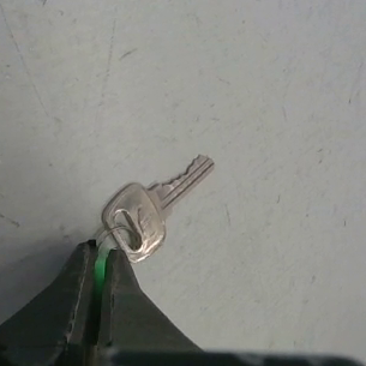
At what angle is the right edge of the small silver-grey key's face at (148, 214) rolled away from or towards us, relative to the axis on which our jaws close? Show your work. Normal (right, down, forward): (0.72, 0.17, -0.67)
Line between the fingertips: (0.99, 0.01, 0.12)
Result: away by 40°
